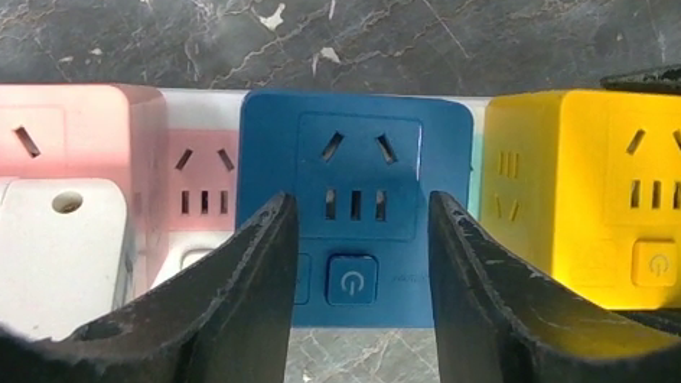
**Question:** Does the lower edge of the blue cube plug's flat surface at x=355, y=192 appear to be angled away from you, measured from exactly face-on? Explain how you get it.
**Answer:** Normal (right, down, forward): (0.12, 0.18, -0.98)
Result: yes

